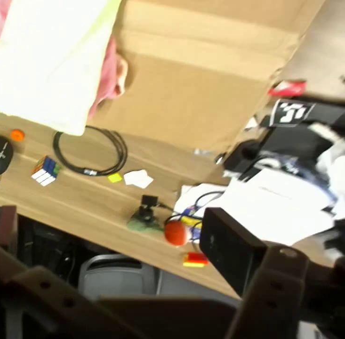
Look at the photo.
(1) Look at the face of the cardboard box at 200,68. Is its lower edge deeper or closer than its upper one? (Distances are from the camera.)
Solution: Deeper.
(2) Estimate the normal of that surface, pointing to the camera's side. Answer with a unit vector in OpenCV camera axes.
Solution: [-0.05, 0.74, -0.67]
